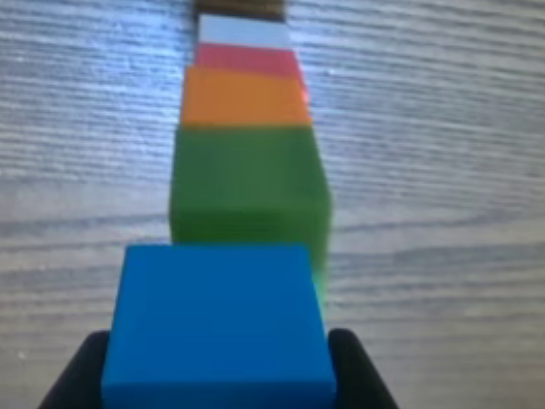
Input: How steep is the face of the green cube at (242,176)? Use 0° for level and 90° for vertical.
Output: 82 degrees
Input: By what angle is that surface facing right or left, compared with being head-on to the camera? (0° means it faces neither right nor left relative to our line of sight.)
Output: 2 degrees right
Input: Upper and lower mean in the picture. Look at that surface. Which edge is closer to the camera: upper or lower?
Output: lower
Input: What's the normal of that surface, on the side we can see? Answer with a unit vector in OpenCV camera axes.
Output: [0.05, -0.75, -0.66]
